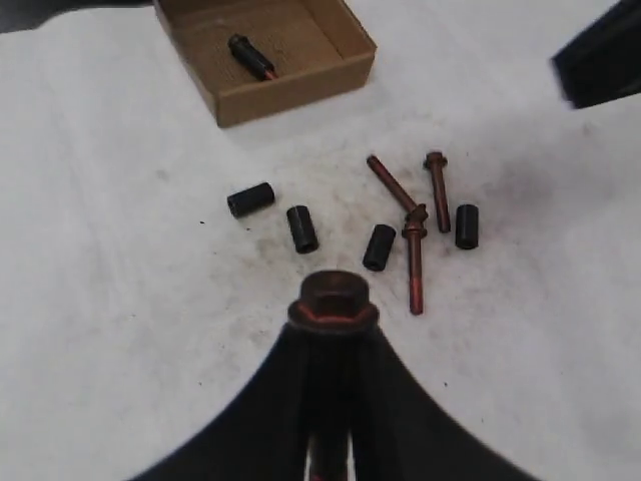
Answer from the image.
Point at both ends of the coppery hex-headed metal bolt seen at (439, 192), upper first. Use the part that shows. (433, 151) and (445, 232)
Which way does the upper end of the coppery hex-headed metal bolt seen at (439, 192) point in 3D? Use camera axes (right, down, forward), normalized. (-0.01, -0.89, 0.45)
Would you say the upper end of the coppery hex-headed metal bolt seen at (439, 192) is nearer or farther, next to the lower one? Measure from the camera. Farther.
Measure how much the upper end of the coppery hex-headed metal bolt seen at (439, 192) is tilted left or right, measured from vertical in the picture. 9° left.
